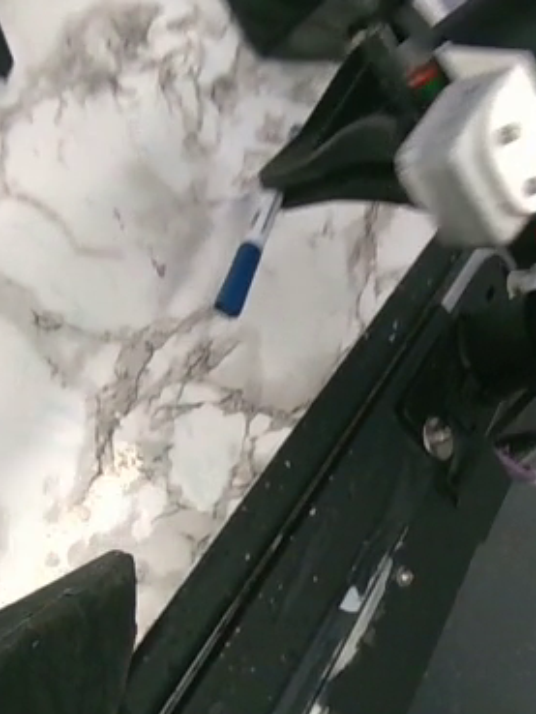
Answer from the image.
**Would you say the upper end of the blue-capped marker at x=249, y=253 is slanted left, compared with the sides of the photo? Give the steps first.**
Ends: upper x=275, y=190; lower x=225, y=314
Result: No

